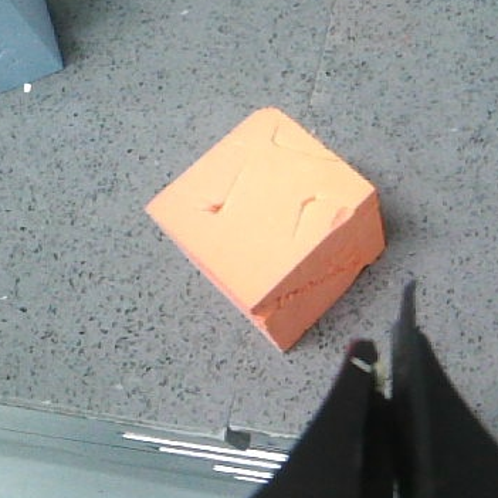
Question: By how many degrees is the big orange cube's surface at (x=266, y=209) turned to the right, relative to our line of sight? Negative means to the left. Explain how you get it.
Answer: Normal (right, down, forward): (-0.23, -0.39, -0.89)
Result: -13

